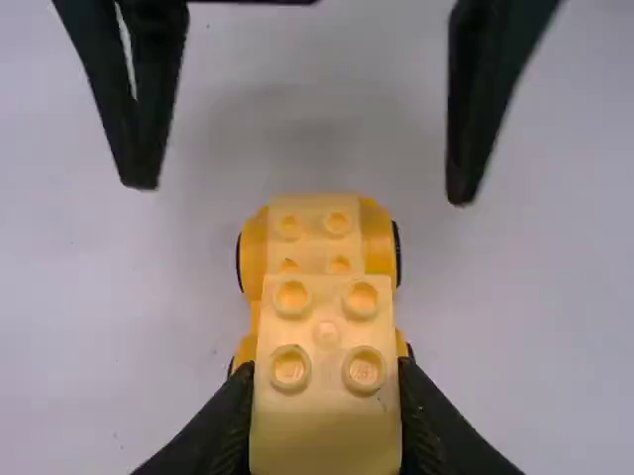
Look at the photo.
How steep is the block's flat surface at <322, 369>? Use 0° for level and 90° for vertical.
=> 4°
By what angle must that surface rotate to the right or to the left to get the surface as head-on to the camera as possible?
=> Turn it right by 1°
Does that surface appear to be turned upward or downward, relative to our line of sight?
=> Up
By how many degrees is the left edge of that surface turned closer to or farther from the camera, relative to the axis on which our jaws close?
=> 0°
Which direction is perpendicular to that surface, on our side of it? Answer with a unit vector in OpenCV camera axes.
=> [-0.03, -0.49, -0.87]
